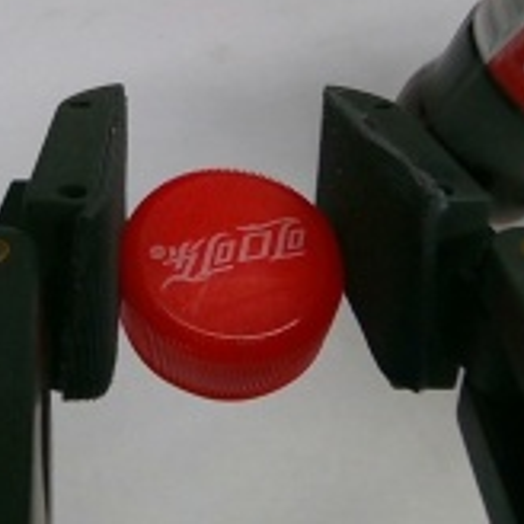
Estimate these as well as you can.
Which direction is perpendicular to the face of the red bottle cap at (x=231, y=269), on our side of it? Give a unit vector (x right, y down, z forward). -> (0.15, -0.53, -0.84)
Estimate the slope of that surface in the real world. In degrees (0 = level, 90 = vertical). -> 18°
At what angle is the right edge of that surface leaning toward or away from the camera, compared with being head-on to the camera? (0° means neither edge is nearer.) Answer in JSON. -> {"direction": "away", "degrees": 8}
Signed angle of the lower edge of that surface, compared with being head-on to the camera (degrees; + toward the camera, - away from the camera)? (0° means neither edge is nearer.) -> 31
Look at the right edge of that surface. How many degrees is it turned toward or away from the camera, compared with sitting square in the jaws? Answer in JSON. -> {"direction": "away", "degrees": 3}
